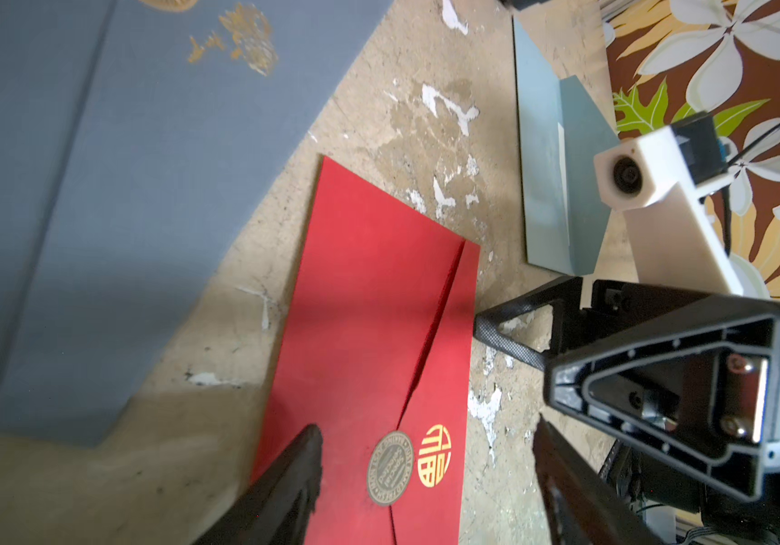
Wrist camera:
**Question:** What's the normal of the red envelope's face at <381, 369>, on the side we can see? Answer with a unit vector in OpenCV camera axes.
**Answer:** (0.63, -0.11, -0.77)

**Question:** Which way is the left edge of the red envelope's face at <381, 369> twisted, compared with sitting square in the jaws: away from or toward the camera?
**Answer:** Toward.

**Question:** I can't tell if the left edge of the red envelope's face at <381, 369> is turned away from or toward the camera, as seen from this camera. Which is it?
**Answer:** Toward.

